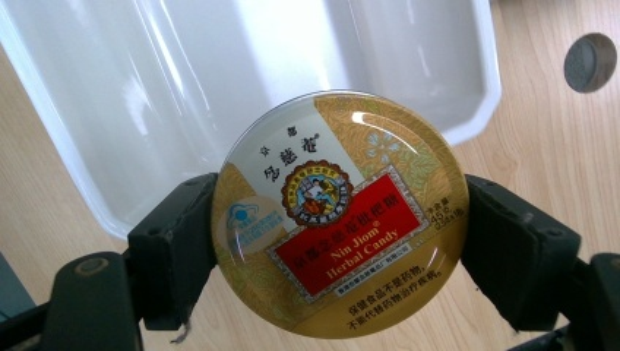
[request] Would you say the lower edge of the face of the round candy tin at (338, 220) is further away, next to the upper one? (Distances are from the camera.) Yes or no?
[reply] yes
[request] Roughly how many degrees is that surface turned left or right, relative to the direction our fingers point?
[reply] right by 1°
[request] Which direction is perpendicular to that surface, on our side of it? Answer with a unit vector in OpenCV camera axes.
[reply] x=0.03, y=0.20, z=-0.98
